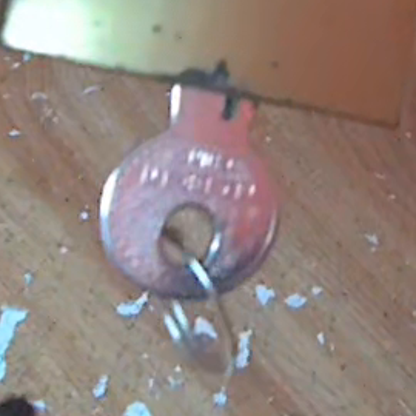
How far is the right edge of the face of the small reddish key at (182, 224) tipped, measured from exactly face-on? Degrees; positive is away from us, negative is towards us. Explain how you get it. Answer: Normal (right, down, forward): [0.12, 0.17, -0.98]
Result: 6
